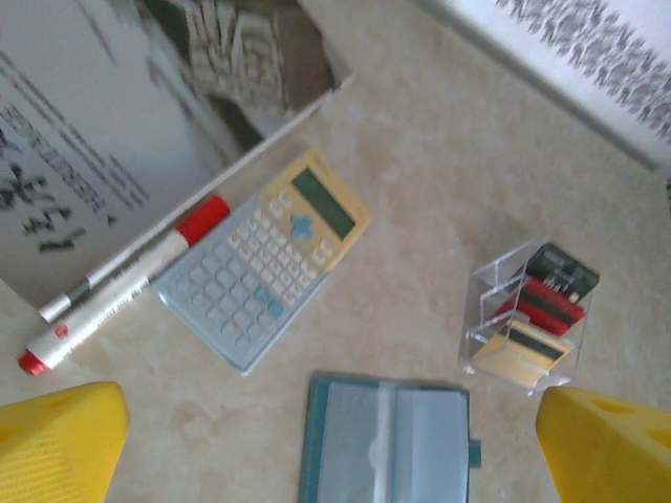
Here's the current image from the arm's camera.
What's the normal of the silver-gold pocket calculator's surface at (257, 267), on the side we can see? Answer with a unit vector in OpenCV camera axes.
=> x=0.53, y=-0.22, z=-0.82
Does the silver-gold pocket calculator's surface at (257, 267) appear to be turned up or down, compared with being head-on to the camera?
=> up
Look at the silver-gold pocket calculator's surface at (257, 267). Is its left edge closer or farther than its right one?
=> closer
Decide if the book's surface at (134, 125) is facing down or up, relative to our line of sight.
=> up
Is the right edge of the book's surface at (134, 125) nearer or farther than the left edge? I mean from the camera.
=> farther
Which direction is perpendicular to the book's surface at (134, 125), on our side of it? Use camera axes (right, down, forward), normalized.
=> x=0.53, y=-0.20, z=-0.82
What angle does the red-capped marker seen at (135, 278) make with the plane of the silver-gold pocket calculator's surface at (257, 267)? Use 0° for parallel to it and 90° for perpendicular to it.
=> 1°
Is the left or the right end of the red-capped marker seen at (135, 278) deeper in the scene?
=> right
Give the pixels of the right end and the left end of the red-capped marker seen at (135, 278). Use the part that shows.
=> (224, 201) and (26, 371)
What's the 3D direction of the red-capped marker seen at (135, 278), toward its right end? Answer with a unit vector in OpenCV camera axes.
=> x=0.56, y=-0.65, z=0.52
